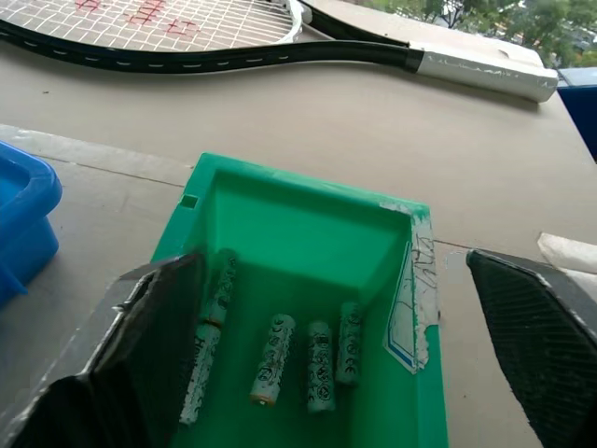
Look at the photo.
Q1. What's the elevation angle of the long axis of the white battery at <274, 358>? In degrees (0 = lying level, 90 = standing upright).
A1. 6°

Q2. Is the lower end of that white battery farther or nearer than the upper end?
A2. nearer

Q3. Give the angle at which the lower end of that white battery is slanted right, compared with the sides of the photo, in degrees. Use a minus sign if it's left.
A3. -15

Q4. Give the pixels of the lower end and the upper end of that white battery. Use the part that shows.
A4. <261, 404> and <285, 315>

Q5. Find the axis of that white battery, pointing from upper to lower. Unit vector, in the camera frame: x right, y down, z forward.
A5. x=-0.21, y=0.67, z=-0.71

